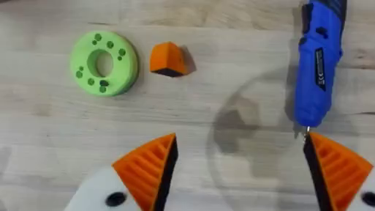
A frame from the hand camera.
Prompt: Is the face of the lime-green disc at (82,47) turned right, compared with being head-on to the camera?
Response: No.

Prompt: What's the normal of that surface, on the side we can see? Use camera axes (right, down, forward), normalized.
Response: x=-0.26, y=0.02, z=-0.97

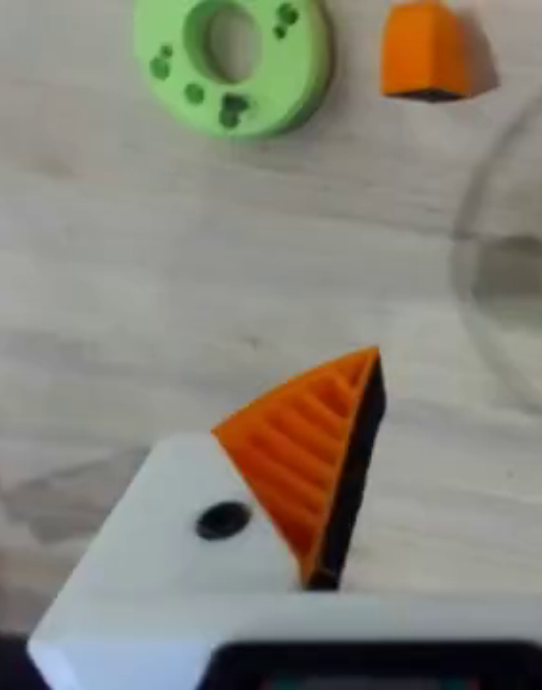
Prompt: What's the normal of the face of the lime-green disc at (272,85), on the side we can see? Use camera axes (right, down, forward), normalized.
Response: x=-0.42, y=0.29, z=-0.86

